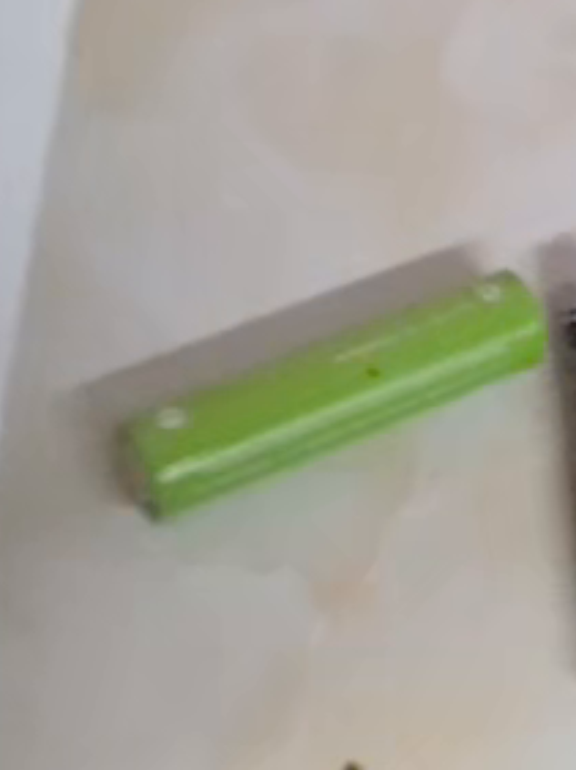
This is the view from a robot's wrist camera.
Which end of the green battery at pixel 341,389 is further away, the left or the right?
right

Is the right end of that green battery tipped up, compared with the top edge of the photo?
yes

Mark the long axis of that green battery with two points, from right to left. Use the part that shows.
540,303 and 131,480

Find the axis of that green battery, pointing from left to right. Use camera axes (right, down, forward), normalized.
(0.89, -0.37, 0.28)

